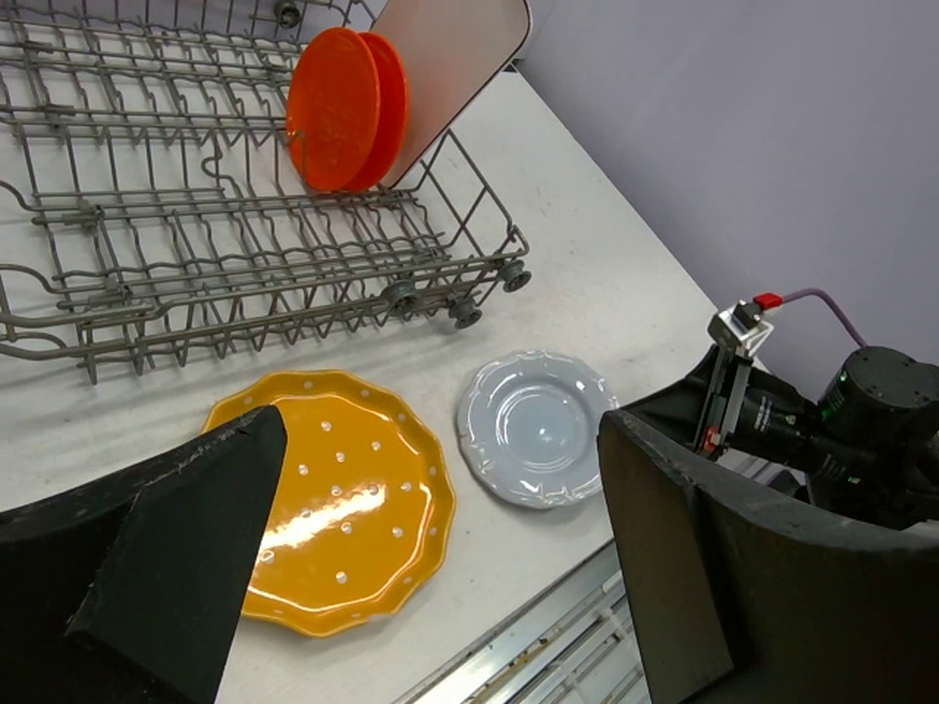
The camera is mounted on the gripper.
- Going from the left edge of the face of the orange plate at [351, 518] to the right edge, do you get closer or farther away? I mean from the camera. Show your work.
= Normal (right, down, forward): (0.41, -0.53, -0.74)
Result: farther away
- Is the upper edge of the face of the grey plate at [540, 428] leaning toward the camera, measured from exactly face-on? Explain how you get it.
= Normal (right, down, forward): (0.28, -0.51, -0.81)
Result: no
